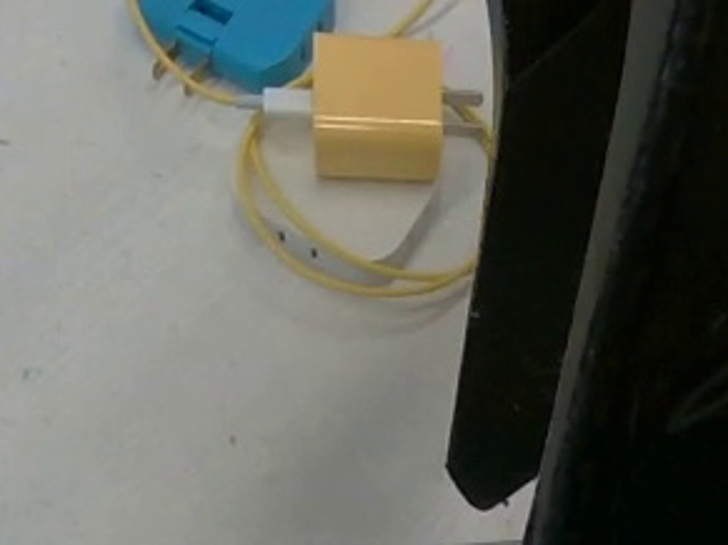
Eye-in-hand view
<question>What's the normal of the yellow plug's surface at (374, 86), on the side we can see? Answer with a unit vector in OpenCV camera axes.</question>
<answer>(0.04, -0.51, -0.86)</answer>
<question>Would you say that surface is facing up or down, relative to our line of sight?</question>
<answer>up</answer>
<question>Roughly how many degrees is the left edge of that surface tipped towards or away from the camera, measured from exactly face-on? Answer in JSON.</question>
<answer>{"direction": "towards", "degrees": 4}</answer>
